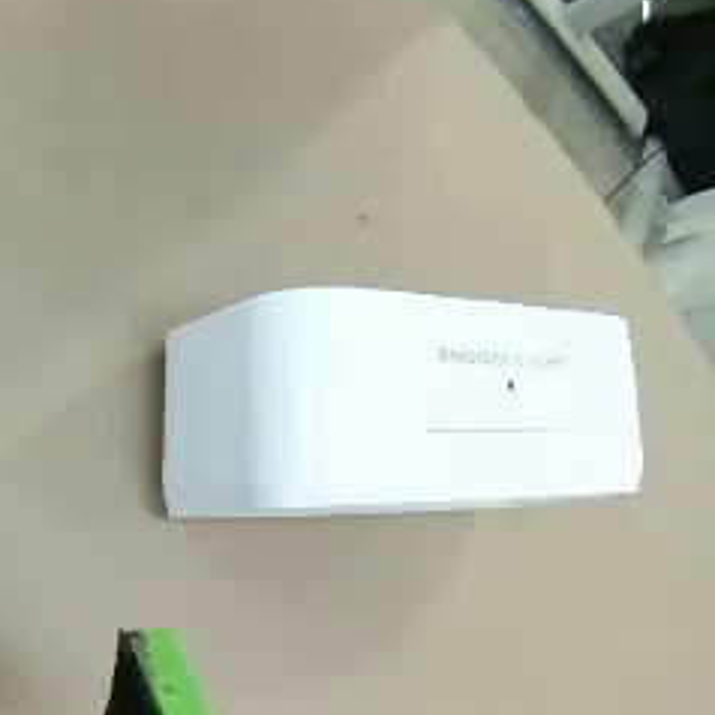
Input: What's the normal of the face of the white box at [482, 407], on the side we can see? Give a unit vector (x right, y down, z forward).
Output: [0.63, -0.13, -0.77]
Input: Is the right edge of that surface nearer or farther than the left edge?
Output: farther
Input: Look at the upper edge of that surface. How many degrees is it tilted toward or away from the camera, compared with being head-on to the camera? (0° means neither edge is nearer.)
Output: away from the camera by 7 deg
